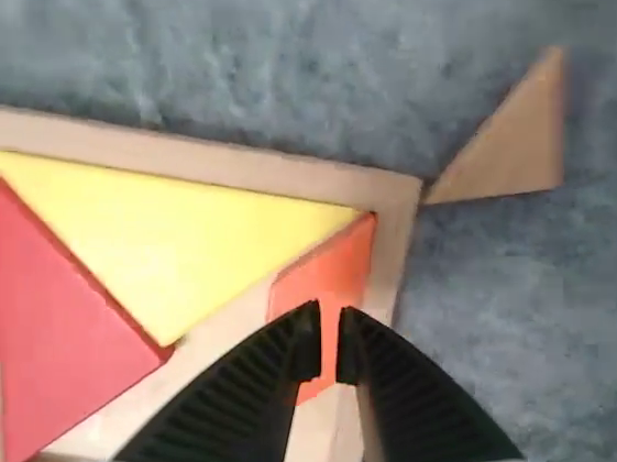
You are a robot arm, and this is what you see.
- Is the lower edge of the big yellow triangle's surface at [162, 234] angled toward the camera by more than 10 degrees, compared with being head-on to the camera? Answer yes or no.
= No.
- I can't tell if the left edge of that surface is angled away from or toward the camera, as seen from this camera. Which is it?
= Away from the camera.
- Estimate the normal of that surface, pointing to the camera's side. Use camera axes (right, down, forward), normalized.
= [-0.14, 0.30, -0.95]
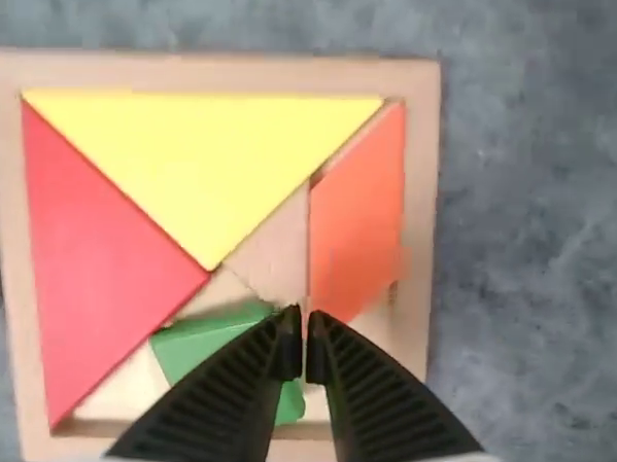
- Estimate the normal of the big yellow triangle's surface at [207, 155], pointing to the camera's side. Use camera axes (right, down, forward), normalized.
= [-0.03, 0.10, -0.99]
